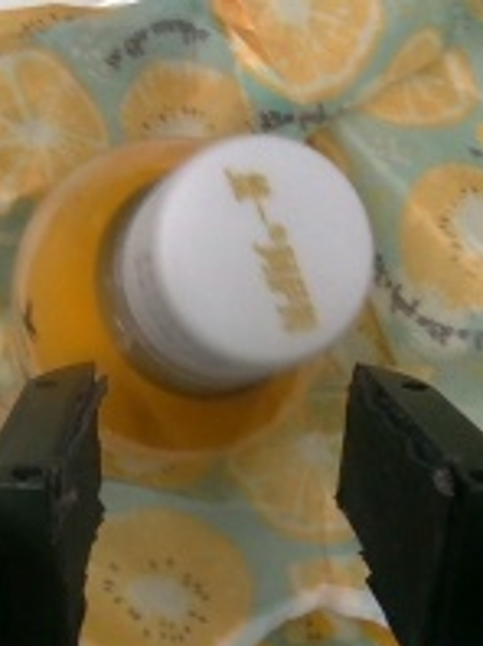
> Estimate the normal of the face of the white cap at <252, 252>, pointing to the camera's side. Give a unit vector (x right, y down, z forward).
[0.27, -0.12, -0.96]
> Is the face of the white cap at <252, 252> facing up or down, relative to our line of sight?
Up.
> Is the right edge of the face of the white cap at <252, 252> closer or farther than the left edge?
Farther.
